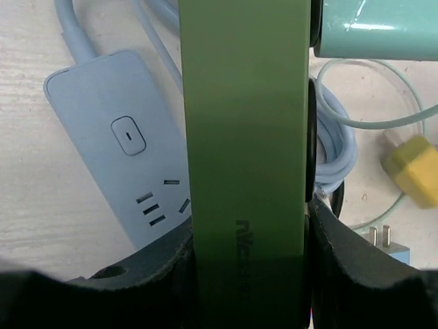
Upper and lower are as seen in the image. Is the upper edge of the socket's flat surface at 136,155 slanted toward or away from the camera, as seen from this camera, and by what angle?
1° toward
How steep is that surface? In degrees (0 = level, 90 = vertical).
1°
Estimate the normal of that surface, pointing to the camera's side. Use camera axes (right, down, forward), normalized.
(0.26, 0.05, -0.96)
